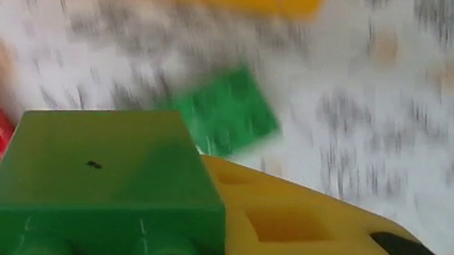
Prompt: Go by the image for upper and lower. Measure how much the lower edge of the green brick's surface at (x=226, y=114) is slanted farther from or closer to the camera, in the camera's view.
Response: 1 degree farther

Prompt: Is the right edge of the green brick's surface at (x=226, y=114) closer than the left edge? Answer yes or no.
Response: No

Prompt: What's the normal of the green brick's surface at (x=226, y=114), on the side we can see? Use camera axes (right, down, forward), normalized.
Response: [0.23, 0.04, -0.97]

